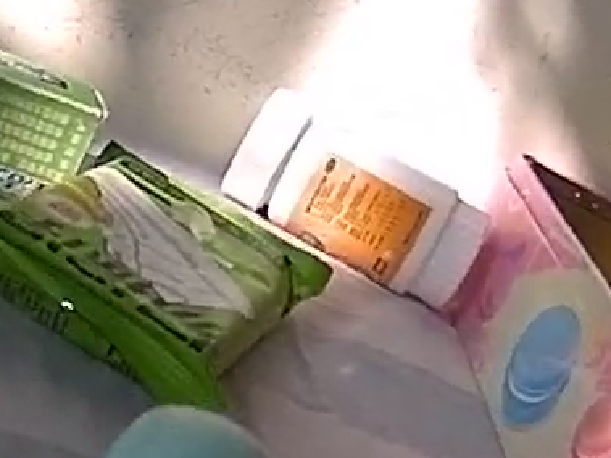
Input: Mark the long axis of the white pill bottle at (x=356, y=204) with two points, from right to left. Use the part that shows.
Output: (x=470, y=269) and (x=242, y=141)
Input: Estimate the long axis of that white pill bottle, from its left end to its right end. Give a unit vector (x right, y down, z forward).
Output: (0.88, 0.48, 0.01)
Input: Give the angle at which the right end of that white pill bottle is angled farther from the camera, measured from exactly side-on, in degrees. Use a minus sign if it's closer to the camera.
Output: 2
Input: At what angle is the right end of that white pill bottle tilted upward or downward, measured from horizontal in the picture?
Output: Down by 29°
